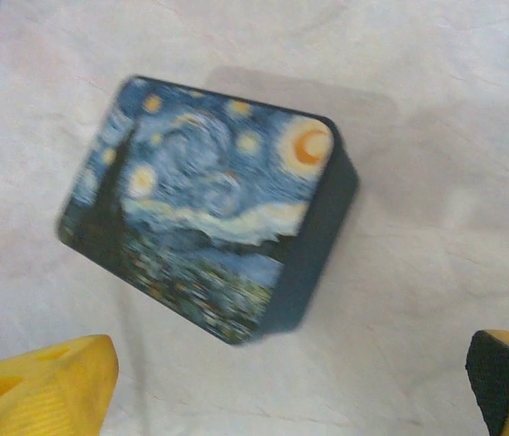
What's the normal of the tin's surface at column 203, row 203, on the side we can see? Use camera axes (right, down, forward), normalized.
[-0.44, -0.23, -0.87]
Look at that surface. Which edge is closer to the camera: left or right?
right
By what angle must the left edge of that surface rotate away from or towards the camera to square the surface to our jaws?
turn it 21 degrees towards the camera
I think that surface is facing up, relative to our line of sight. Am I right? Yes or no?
yes
